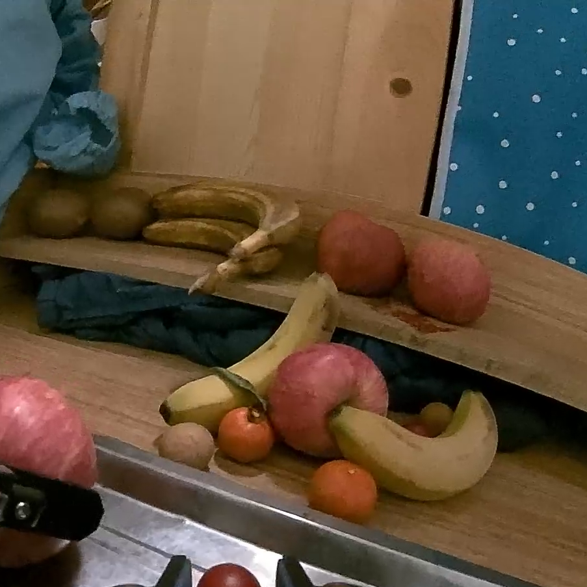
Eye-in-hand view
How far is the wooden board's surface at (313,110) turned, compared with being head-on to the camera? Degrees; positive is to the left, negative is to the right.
19
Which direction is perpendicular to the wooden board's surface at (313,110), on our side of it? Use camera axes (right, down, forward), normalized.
x=-0.36, y=0.17, z=-0.92
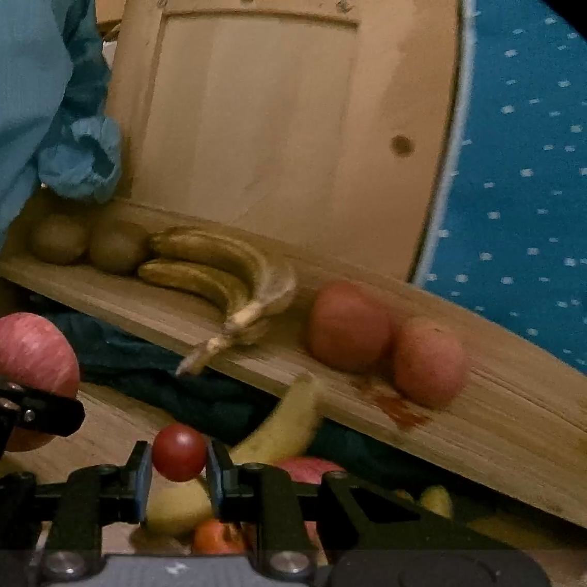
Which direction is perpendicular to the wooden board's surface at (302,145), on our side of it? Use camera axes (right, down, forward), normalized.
x=-0.28, y=0.21, z=-0.94
